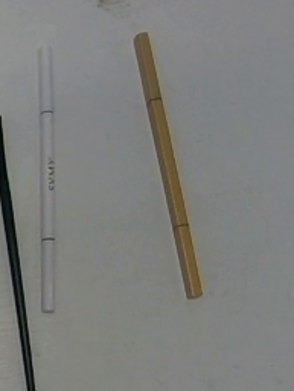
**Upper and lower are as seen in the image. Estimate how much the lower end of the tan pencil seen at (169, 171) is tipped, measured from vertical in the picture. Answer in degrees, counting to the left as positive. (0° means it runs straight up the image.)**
-12

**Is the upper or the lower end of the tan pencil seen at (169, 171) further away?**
Upper.

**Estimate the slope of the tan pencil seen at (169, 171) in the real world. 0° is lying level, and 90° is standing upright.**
0°.

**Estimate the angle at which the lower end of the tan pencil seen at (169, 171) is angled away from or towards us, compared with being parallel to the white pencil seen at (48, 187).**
Away by 4°.

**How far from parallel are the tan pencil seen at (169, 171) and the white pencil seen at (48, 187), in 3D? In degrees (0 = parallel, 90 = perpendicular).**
10°.

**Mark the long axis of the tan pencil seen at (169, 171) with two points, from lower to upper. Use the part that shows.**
(195, 298) and (139, 33)

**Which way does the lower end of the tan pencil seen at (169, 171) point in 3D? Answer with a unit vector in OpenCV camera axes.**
x=0.23, y=0.93, z=-0.27

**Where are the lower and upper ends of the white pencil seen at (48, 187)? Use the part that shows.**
(49, 312) and (46, 47)

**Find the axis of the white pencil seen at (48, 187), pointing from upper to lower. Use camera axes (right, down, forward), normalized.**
x=0.07, y=0.94, z=-0.34

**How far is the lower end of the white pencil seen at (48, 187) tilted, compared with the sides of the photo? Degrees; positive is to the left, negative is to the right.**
-1

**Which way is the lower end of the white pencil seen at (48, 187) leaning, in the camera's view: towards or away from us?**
Towards.

